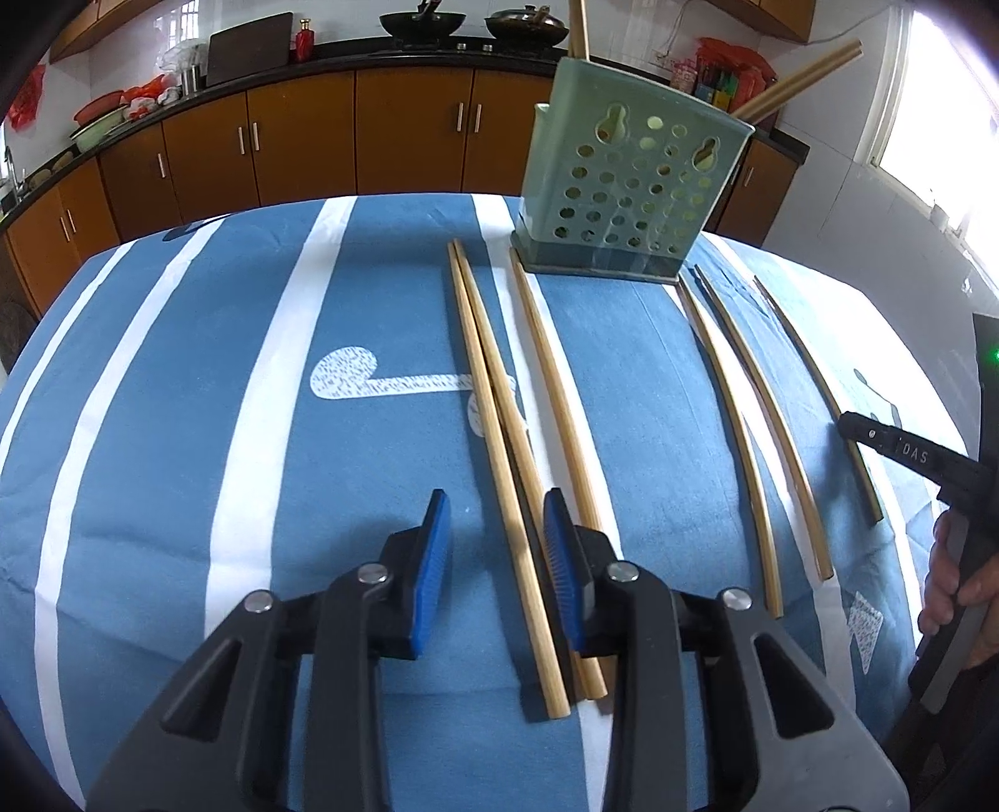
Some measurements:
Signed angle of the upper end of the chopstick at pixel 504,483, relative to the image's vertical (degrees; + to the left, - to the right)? 13
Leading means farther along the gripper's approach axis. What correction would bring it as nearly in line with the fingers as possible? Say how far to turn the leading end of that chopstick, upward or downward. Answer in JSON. {"turn": "down", "degrees": 39}
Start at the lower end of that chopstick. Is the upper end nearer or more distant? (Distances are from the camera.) more distant
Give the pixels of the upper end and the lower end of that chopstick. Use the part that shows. 450,244 and 560,718
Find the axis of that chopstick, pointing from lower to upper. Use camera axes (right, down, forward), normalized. (-0.20, -0.79, 0.58)
